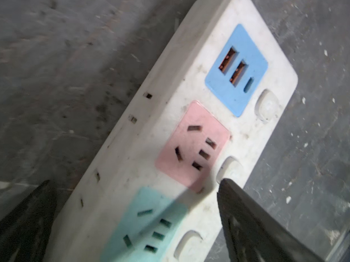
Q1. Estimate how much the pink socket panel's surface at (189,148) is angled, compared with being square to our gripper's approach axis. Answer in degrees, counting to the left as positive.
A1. -23

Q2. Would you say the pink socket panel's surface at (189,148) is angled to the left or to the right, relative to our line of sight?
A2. Right

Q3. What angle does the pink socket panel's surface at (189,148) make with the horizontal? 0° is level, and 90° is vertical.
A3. 1°

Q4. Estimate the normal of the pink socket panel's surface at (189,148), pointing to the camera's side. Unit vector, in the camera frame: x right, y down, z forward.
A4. x=0.55, y=0.33, z=-0.77

